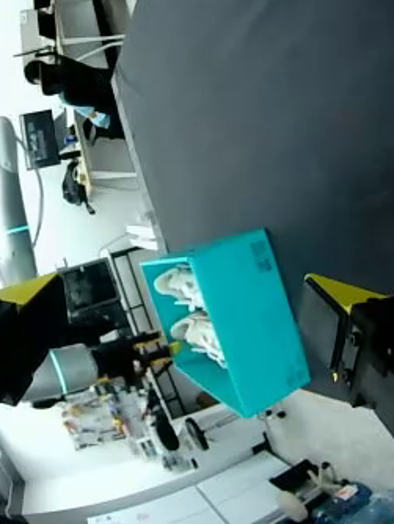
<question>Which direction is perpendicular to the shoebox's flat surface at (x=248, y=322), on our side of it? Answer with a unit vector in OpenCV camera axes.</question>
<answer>(0.38, -0.04, -0.92)</answer>
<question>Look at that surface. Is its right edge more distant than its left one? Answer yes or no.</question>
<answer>Yes.</answer>
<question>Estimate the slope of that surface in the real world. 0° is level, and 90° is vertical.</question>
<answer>89 degrees.</answer>
